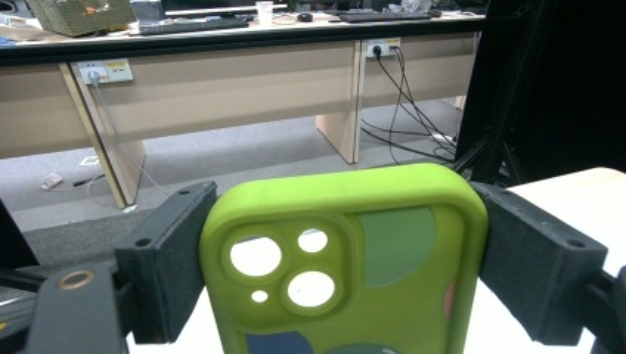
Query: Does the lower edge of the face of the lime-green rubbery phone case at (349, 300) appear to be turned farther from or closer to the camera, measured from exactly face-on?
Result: Farther from the camera.
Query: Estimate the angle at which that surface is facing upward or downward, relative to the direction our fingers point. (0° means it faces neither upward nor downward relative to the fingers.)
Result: Downward by 1°.
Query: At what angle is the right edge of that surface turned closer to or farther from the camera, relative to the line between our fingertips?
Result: Farther from the camera by 3°.
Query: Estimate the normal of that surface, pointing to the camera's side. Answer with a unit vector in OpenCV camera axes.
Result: [0.05, 0.31, -0.95]
